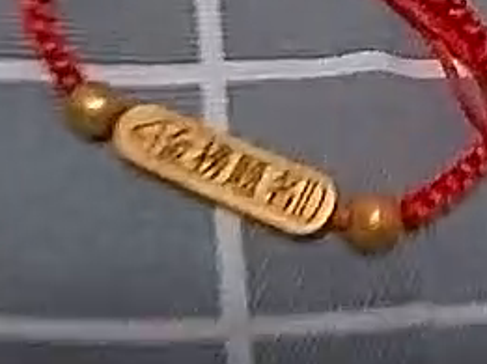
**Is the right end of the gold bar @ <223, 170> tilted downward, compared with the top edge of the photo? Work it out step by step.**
Ends: right <333, 216>; left <116, 121>
Result: yep

